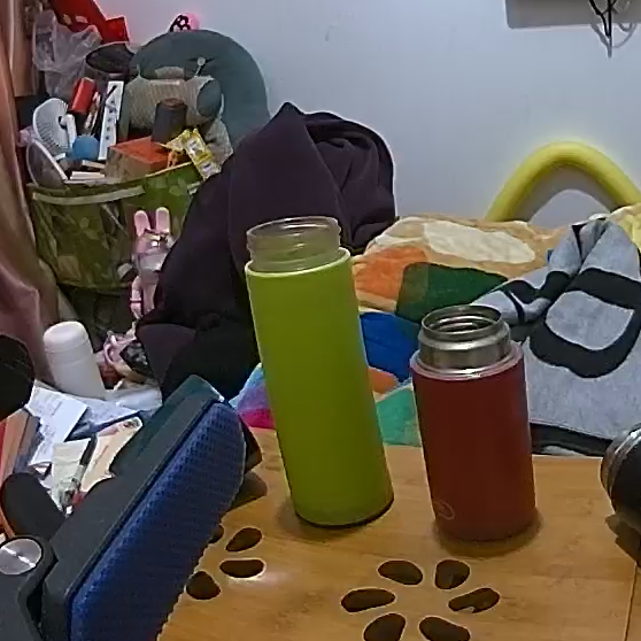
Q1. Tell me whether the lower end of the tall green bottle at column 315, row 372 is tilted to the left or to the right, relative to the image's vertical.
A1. To the right.

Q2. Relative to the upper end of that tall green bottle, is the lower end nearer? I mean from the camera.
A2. No.

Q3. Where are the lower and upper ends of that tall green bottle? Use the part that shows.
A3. column 348, row 524 and column 290, row 218

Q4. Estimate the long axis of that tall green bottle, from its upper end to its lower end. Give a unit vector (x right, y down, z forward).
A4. [0.15, 0.94, 0.30]

